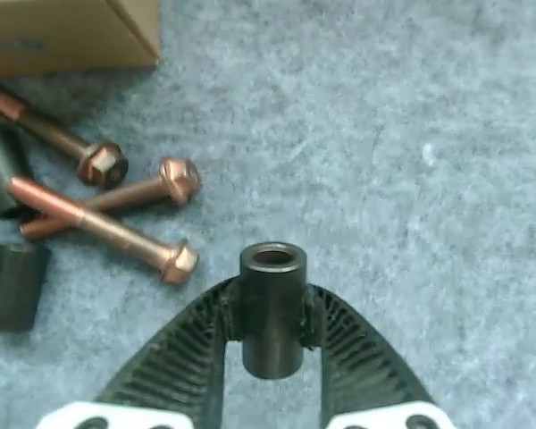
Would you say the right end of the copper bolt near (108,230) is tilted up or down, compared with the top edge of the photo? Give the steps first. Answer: Ends: right (193,271); left (9,182)
Result: down
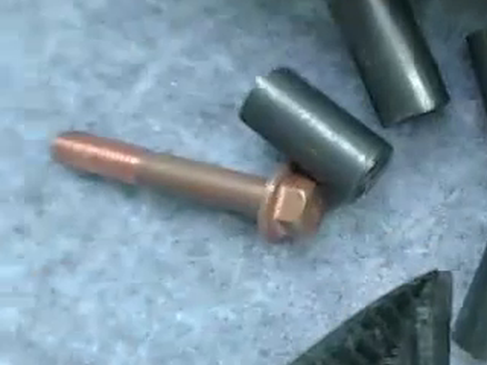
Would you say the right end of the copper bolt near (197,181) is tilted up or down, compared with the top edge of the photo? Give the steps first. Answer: Ends: right (323,215); left (53,141)
Result: down
